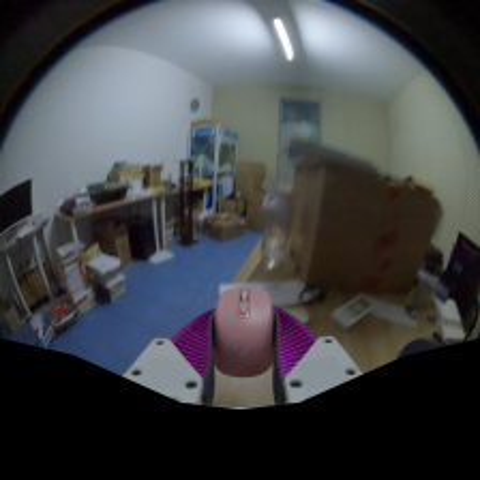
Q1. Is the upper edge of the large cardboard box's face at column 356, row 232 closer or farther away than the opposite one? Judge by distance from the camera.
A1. Closer

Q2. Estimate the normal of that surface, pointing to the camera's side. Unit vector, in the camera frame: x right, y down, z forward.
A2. (-0.21, 0.34, -0.92)

